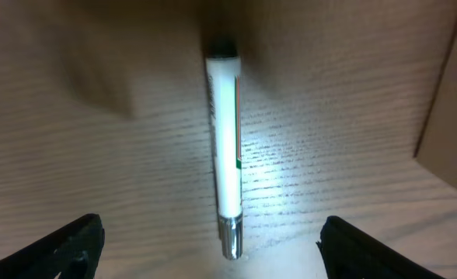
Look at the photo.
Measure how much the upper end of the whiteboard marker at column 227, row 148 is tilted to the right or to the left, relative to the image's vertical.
left by 2°
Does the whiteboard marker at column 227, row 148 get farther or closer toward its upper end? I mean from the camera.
closer
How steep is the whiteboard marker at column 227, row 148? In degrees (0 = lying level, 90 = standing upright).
1°
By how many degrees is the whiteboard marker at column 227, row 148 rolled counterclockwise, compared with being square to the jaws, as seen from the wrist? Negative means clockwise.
4
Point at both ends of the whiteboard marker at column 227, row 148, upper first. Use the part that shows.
column 222, row 39 and column 231, row 259
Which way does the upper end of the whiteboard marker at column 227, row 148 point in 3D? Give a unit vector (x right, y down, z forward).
[-0.04, -0.89, -0.45]
